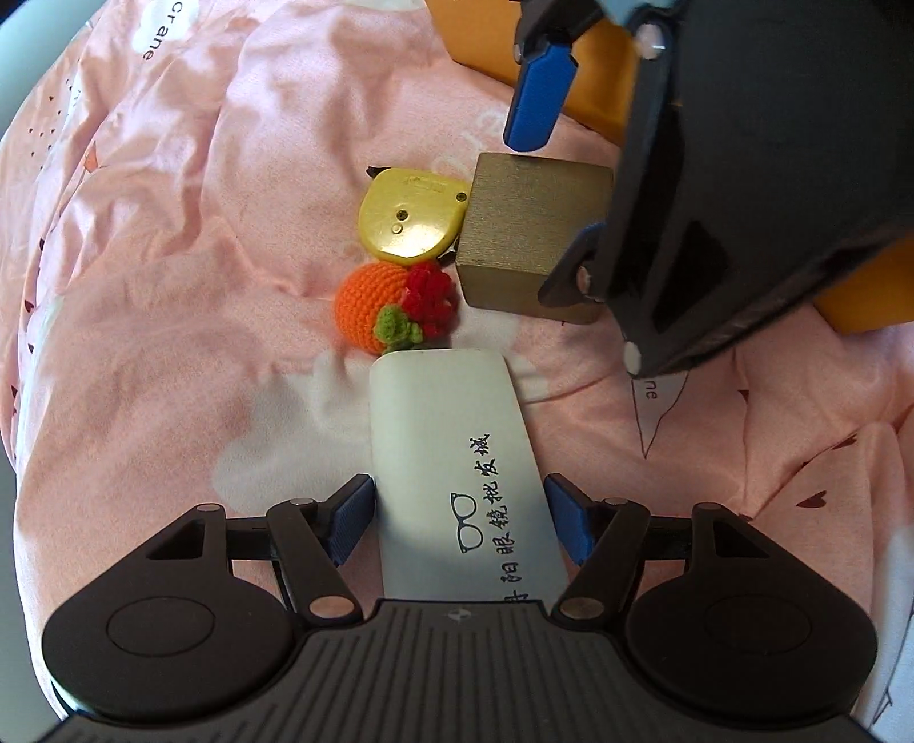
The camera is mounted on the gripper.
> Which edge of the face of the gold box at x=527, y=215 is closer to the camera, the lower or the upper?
lower
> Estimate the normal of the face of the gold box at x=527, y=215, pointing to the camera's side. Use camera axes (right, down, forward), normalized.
(-0.13, -0.21, -0.97)
